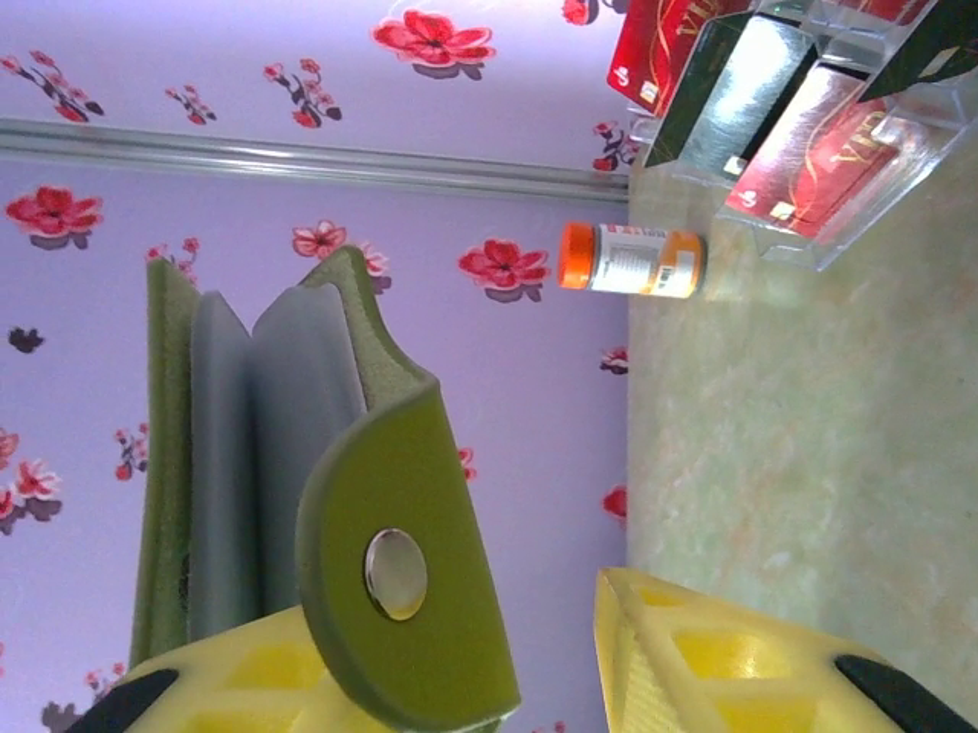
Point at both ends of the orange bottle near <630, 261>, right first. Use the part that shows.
<704, 269> and <559, 254>

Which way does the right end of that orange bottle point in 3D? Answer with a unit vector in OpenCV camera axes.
[1.00, 0.09, 0.03]

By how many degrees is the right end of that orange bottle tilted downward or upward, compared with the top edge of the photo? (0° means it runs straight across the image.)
downward by 6°

